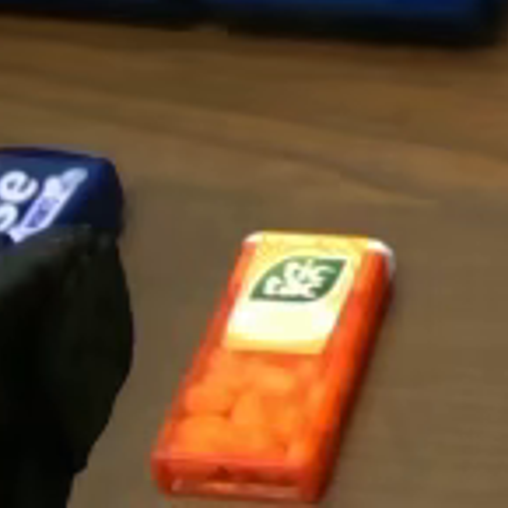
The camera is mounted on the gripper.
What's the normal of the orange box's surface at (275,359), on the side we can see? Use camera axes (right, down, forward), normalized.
[-0.21, -0.65, -0.73]
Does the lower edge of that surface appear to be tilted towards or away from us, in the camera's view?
towards
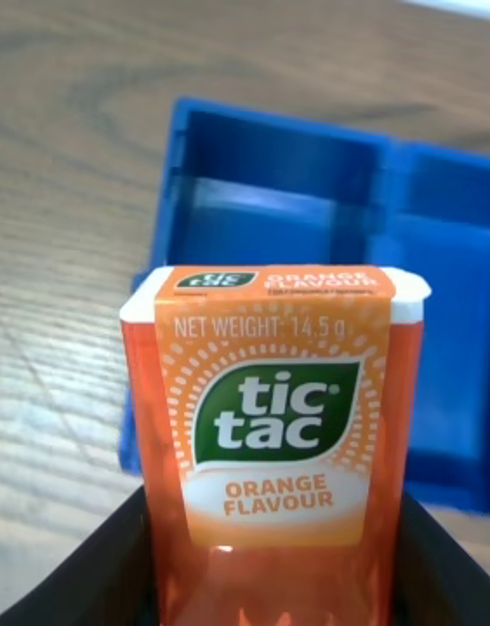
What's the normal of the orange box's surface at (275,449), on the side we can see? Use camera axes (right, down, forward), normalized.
[-0.05, 0.26, -0.96]
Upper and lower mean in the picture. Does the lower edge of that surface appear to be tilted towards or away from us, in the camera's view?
away
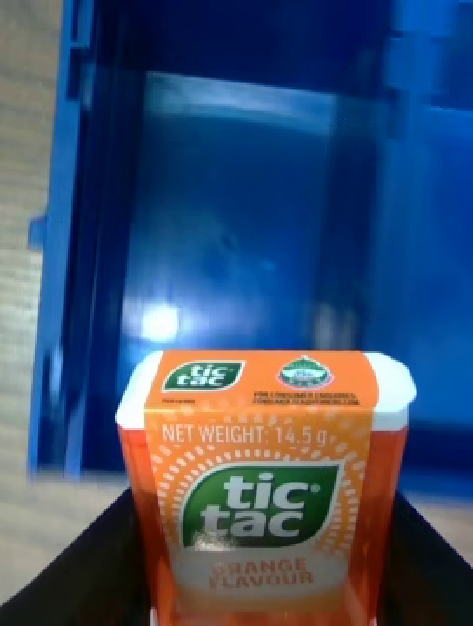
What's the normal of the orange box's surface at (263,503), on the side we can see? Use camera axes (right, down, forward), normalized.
[-0.05, 0.41, -0.91]
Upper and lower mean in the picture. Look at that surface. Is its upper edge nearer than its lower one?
yes
